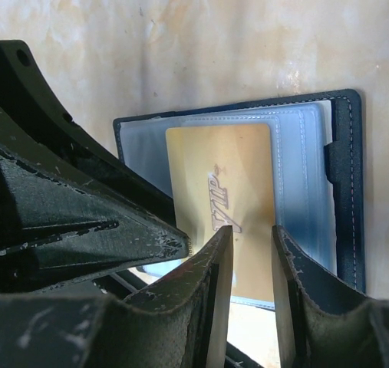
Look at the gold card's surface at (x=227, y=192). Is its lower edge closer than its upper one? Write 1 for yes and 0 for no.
0
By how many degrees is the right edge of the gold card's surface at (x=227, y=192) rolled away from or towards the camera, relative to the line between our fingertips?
25 degrees towards.
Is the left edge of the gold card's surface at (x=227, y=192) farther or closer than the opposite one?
Farther.
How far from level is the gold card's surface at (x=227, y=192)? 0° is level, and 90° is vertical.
11 degrees.
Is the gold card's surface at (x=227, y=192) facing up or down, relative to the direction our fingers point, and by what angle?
36 degrees up.
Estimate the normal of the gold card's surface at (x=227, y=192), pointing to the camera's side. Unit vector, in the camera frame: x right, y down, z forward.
x=-0.58, y=0.20, z=-0.79
